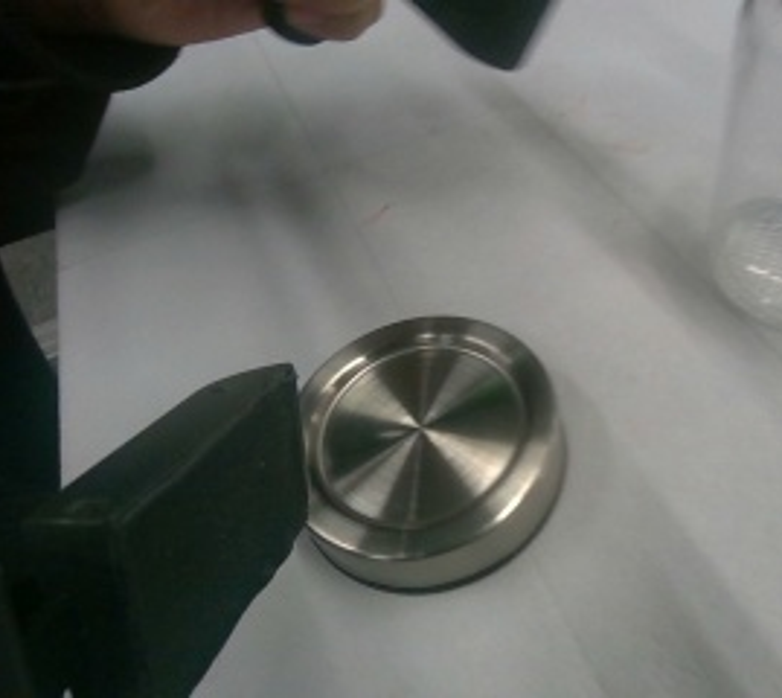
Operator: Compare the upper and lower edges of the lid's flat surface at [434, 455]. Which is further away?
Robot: the upper edge
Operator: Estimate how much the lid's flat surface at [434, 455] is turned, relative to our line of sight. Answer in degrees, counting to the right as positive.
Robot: -16
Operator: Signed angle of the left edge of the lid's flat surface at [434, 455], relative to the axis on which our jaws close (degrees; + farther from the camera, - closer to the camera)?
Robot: 6
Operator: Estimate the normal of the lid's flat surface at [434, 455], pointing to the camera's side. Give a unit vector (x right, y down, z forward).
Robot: x=-0.30, y=-0.58, z=-0.76
